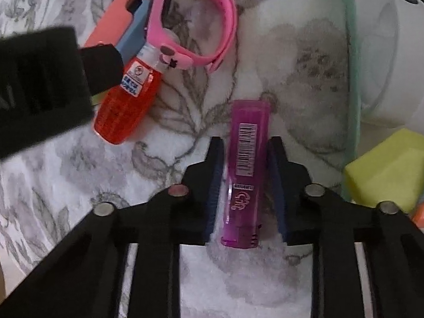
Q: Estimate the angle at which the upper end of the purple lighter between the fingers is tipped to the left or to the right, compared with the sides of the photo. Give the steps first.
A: Ends: upper x=254, y=100; lower x=237, y=248
Result: 6 deg right
